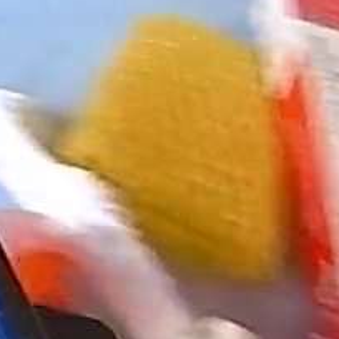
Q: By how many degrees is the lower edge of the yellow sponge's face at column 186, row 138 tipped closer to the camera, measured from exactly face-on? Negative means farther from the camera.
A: 43
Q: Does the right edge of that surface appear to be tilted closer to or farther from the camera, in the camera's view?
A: farther
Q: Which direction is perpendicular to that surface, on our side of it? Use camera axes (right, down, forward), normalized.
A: x=0.28, y=-0.64, z=-0.72
